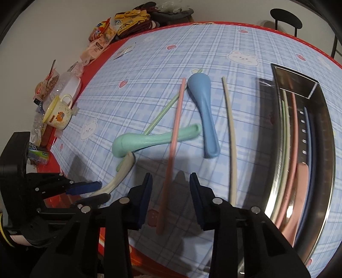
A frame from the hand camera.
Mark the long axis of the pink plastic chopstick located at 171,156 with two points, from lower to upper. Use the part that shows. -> 158,234 and 183,78
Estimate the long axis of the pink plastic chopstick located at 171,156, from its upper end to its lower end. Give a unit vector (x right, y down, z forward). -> [-0.15, 0.93, -0.34]
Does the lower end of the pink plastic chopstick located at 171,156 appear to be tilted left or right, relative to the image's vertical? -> Left
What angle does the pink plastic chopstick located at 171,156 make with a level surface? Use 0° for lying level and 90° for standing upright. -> 1°
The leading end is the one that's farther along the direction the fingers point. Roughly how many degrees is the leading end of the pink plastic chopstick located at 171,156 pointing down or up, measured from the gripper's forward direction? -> 57° up
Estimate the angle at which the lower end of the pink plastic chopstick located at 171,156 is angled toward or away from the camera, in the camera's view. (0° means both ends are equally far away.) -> 18° toward the camera
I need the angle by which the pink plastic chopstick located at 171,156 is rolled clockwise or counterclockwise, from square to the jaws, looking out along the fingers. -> 11° clockwise
